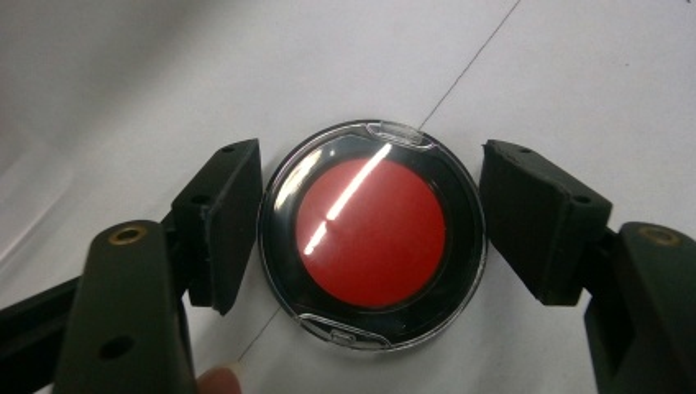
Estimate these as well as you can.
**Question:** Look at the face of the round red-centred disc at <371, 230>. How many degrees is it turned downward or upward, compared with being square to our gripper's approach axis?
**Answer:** 29° upward

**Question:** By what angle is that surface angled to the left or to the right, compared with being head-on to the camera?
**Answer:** 5° to the right

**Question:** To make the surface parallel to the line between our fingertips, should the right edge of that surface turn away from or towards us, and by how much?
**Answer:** turn it 1° towards us

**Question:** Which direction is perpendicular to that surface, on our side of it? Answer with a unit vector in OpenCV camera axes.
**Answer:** (0.02, -0.20, -0.98)

